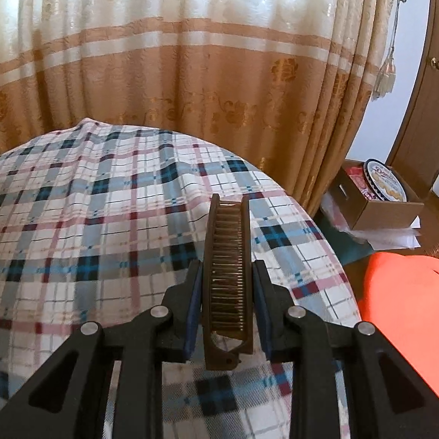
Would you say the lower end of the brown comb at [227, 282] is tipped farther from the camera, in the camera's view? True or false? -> false
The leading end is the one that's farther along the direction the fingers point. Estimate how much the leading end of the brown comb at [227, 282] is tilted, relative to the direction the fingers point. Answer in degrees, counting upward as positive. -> 41
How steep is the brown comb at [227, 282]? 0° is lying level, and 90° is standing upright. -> 12°
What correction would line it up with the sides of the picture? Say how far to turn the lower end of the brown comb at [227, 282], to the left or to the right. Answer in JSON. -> {"turn": "left", "degrees": 1}
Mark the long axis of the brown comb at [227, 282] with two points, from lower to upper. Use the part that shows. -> [229, 370] and [225, 193]
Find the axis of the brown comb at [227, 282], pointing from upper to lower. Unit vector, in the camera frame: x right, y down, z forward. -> [0.00, 0.85, -0.52]
